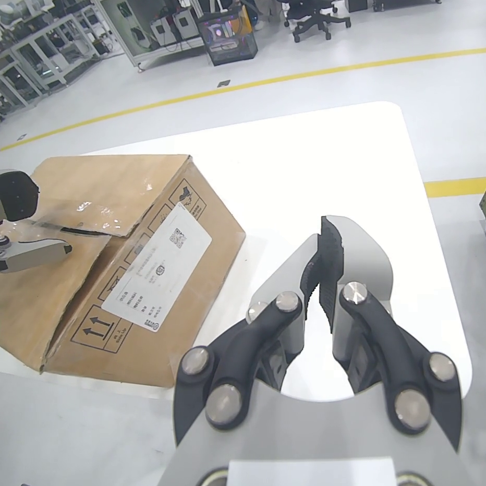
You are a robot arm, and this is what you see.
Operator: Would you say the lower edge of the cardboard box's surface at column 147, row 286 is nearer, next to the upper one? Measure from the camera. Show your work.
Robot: Normal (right, down, forward): x=0.79, y=0.12, z=-0.59
Result: No.
